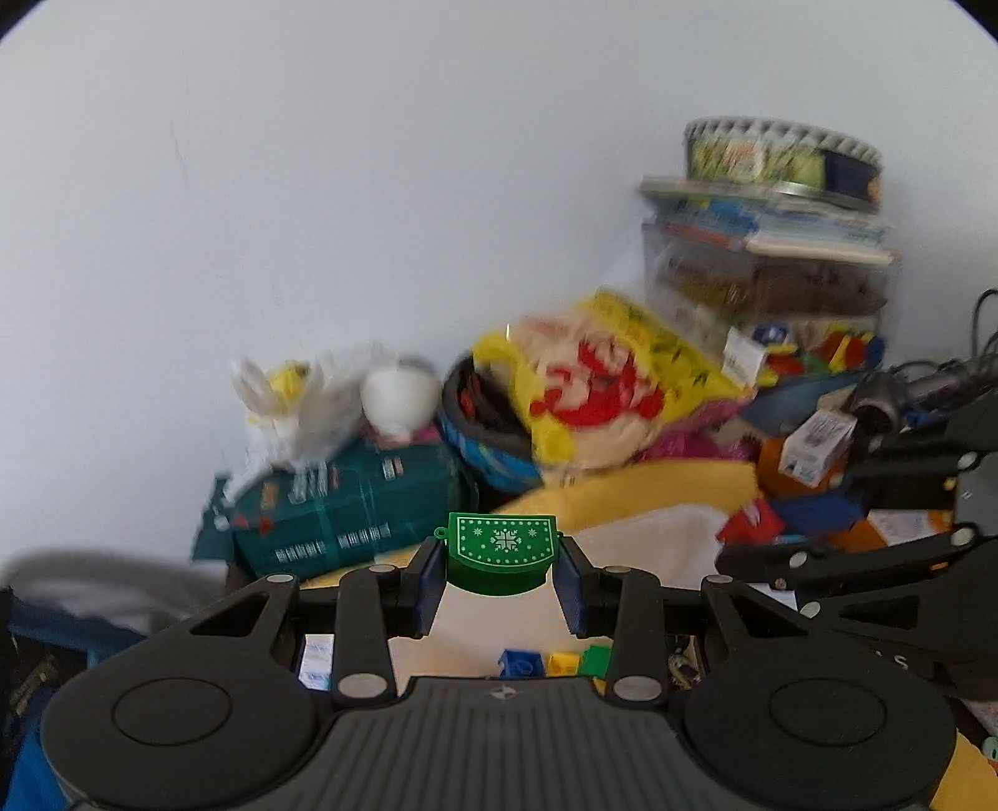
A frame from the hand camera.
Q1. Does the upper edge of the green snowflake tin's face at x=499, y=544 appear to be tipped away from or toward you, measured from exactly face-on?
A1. Away from me.

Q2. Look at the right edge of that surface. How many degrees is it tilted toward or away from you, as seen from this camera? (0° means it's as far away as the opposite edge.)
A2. Away from me by 6 deg.

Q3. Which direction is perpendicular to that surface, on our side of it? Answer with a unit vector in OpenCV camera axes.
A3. [0.09, -0.69, -0.72]

